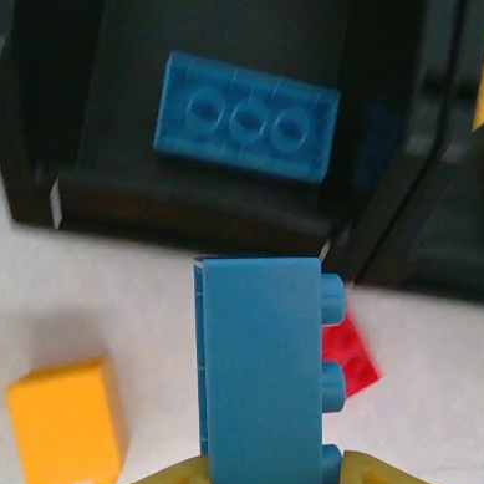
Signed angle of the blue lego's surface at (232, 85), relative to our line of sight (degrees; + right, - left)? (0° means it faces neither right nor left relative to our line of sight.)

9

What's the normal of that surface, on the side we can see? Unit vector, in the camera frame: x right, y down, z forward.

x=0.17, y=-0.04, z=-0.99

